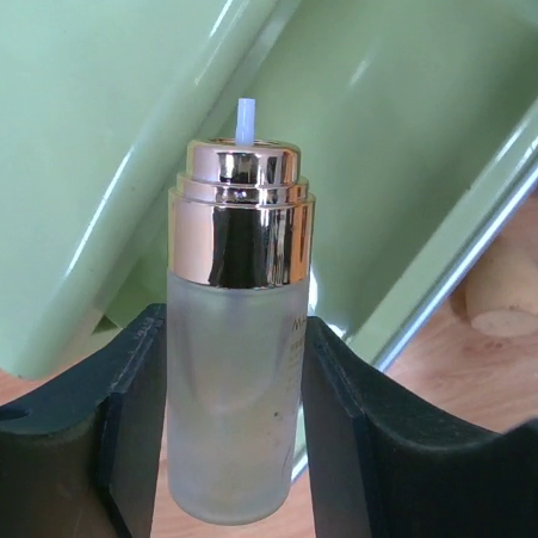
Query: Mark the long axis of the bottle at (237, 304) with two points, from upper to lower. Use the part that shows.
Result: (254, 99) and (219, 524)
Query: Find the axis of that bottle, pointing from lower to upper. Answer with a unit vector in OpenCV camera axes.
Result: x=0.09, y=-0.98, z=-0.17
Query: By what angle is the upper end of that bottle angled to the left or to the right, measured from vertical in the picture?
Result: 5° right.
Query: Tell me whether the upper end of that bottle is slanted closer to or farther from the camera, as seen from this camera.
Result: Closer.
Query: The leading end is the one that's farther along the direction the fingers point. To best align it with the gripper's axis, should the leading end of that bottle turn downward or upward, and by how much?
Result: Turn it 49° down.
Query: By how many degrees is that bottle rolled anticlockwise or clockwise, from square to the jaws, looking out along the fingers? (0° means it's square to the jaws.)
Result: 5° clockwise.
